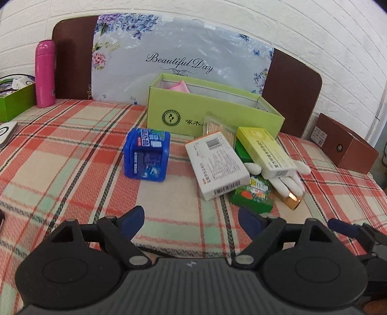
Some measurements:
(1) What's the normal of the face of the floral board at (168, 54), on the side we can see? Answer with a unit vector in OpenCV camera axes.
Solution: x=0.06, y=0.56, z=-0.83
